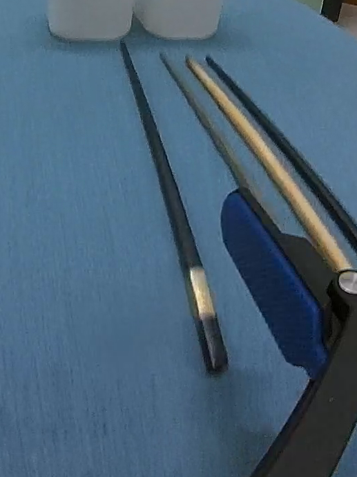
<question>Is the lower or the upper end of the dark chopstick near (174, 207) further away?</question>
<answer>upper</answer>
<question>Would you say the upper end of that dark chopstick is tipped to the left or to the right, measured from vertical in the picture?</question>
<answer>left</answer>
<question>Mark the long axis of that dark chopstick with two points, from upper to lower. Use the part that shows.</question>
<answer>(121, 41) and (218, 373)</answer>
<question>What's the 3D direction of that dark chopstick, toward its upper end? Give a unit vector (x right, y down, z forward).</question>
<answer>(-0.23, -0.77, 0.59)</answer>
